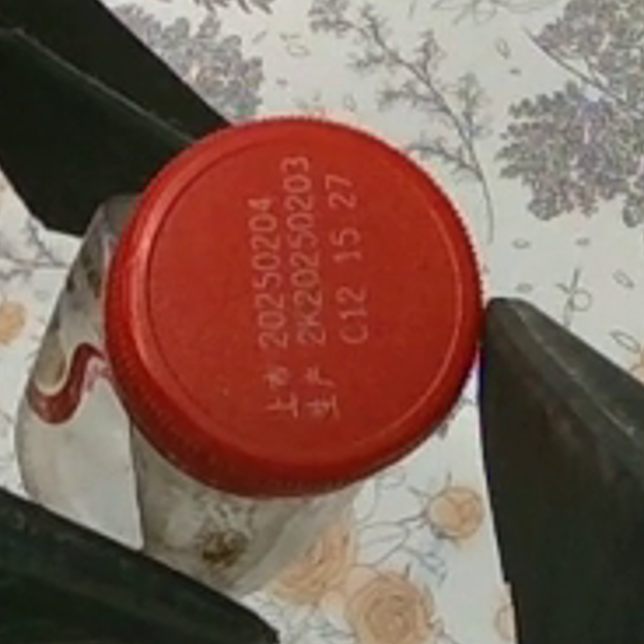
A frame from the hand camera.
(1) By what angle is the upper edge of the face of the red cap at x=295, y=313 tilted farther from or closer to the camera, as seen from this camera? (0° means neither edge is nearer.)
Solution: farther from the camera by 13°
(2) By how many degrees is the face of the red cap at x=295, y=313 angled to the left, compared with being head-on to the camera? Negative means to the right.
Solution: -8
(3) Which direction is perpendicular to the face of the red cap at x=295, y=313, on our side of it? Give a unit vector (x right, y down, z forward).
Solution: [0.15, -0.22, -0.96]
